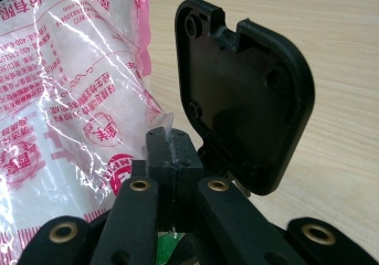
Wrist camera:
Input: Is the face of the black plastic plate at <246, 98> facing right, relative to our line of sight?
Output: no
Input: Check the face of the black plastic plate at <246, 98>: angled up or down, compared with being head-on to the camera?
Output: down
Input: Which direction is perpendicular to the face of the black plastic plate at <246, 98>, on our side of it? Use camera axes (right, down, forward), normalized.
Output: (-0.87, 0.40, -0.29)
